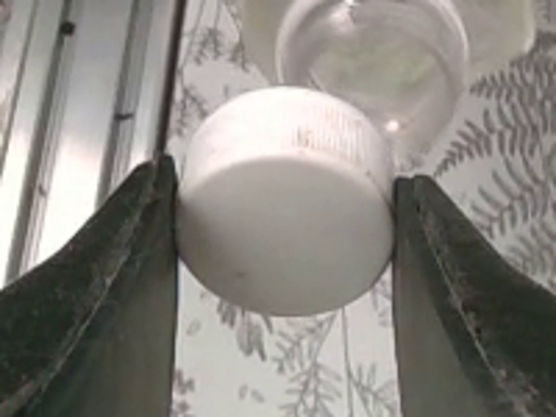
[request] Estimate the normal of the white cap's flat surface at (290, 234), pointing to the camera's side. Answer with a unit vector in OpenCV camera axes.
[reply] x=-0.02, y=0.59, z=-0.81
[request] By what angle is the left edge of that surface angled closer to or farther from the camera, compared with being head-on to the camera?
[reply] farther from the camera by 1°
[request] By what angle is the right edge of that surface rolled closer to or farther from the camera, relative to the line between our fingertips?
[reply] 0°
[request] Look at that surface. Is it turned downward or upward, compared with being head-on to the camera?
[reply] downward
